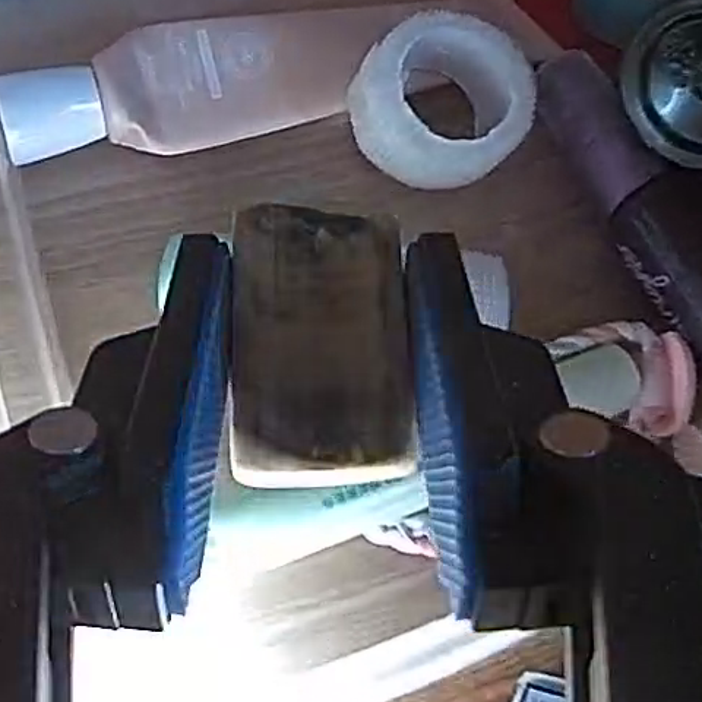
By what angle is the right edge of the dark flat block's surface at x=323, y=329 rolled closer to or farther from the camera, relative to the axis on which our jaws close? 3° closer
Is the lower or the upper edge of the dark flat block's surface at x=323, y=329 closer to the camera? Lower
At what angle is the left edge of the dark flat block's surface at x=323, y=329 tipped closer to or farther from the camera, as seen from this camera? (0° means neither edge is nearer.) 2° farther
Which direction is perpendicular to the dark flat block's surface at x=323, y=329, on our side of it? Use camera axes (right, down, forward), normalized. (-0.01, -0.40, -0.92)
